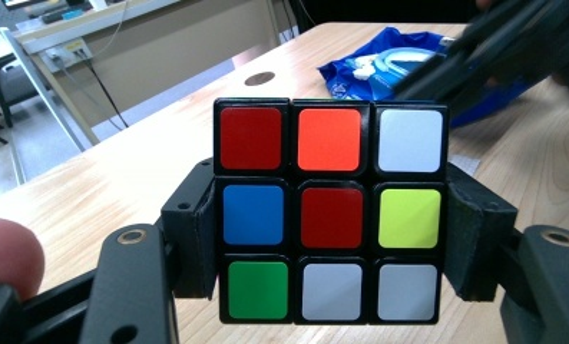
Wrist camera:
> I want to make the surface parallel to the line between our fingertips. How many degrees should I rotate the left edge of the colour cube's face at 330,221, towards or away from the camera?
Turn it towards the camera by 1 degree.
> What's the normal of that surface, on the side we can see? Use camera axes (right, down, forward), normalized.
[-0.04, 0.06, -1.00]
